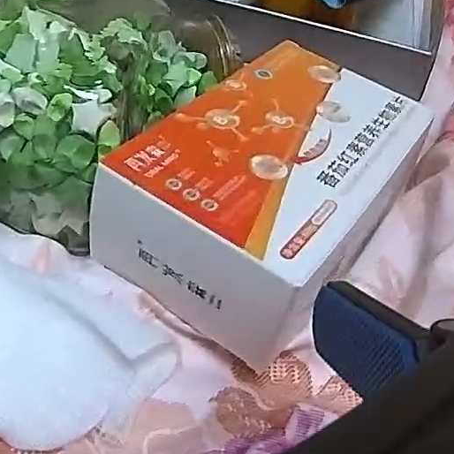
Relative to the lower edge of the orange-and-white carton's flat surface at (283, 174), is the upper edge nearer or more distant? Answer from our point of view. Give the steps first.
Normal (right, down, forward): x=0.18, y=-0.71, z=-0.68
Result: more distant
